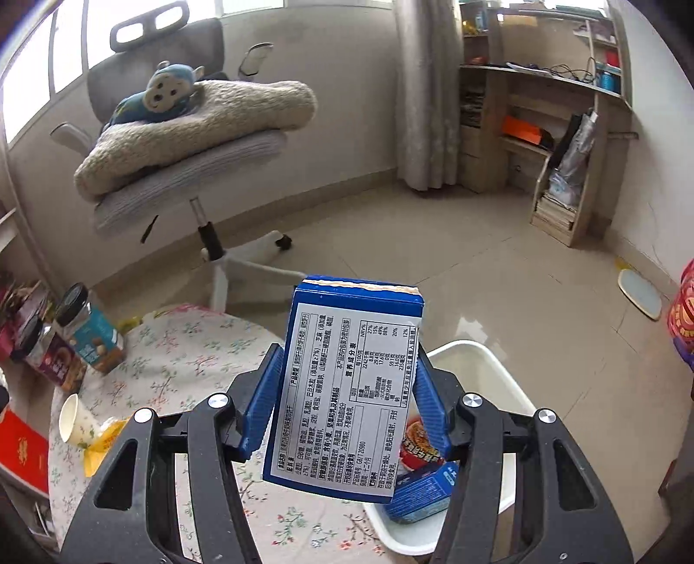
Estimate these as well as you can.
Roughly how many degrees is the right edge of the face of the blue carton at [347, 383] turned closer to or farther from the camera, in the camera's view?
7° closer
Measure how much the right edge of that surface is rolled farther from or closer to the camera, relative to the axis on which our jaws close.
7° closer
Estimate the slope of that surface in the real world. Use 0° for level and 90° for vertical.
31°
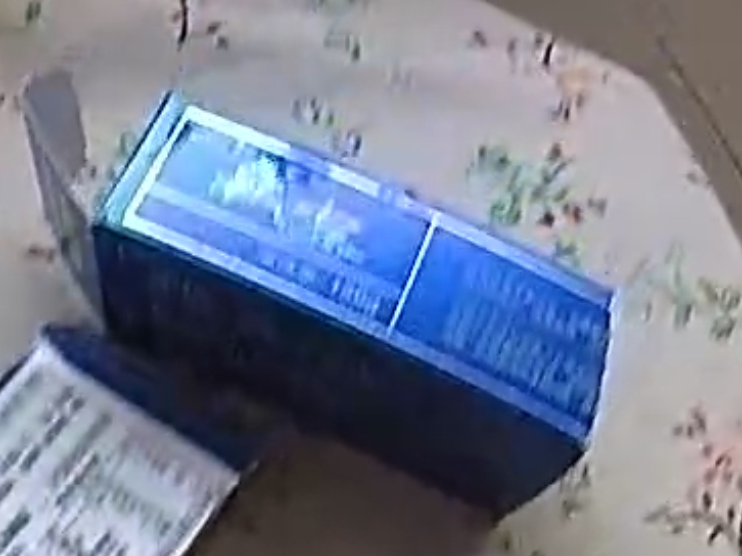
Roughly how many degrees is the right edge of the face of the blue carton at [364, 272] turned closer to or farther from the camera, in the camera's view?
13° farther
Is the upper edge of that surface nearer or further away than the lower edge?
further away
